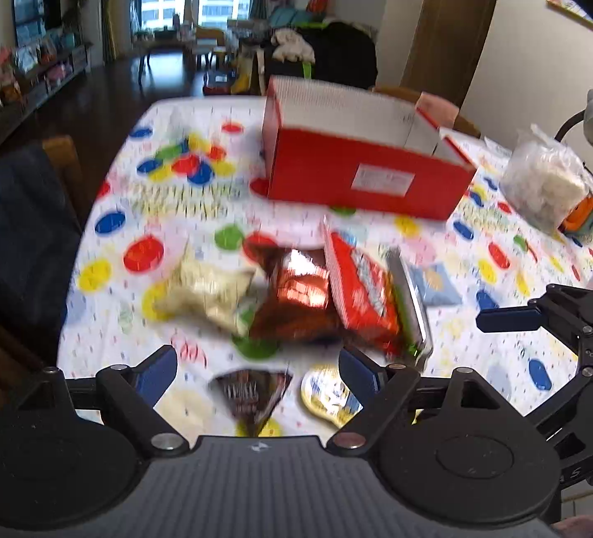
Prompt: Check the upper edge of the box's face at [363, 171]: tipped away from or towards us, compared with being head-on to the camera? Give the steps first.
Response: Normal (right, down, forward): (0.07, 0.81, -0.58)
Result: Towards us

